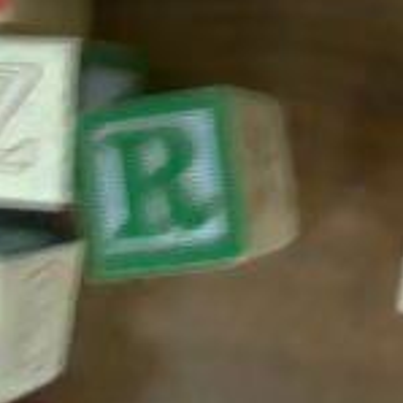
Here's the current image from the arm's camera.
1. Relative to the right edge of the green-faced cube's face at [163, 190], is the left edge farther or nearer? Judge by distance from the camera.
farther
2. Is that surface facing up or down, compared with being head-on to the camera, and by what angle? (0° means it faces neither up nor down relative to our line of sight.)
down by 4 degrees
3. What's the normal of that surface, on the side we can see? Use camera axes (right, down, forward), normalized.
x=-0.37, y=0.08, z=-0.93
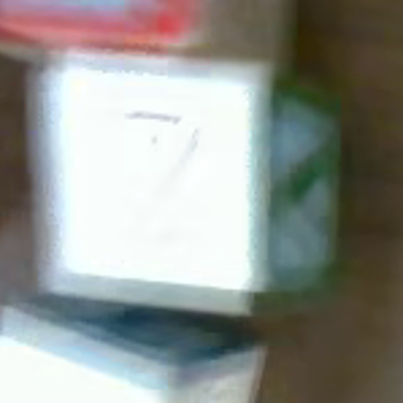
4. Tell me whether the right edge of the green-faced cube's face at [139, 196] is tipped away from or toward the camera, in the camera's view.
toward the camera
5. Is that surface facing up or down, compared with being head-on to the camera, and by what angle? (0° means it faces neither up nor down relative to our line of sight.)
up by 1 degree
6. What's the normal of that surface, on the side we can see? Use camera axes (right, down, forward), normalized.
x=-0.46, y=-0.01, z=-0.89
